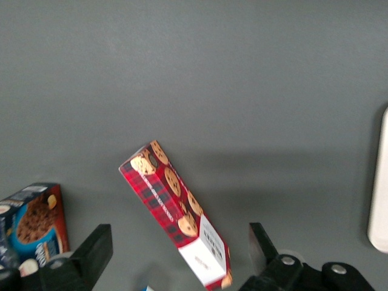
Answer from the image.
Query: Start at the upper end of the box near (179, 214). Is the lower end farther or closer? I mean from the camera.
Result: farther
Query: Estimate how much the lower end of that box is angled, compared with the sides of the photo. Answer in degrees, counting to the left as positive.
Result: -35
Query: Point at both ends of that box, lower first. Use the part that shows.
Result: (229, 284) and (135, 151)
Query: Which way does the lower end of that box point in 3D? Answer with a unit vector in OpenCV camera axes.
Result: (0.54, 0.83, 0.14)
